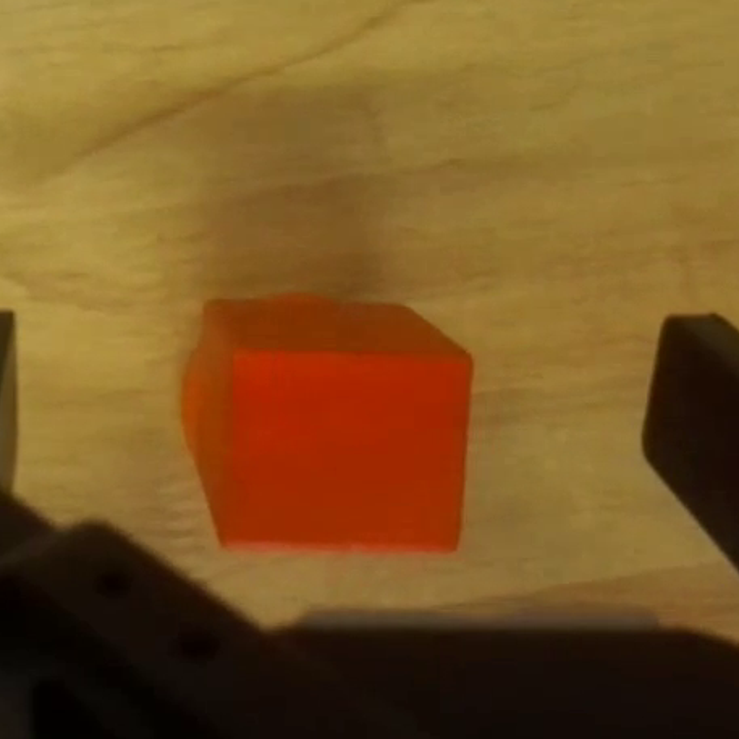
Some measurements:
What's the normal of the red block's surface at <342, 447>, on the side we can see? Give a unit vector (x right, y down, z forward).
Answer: x=0.20, y=0.33, z=-0.92
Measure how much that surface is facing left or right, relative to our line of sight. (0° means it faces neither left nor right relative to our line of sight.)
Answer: 11 degrees right
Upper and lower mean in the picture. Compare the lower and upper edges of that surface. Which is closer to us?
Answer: upper
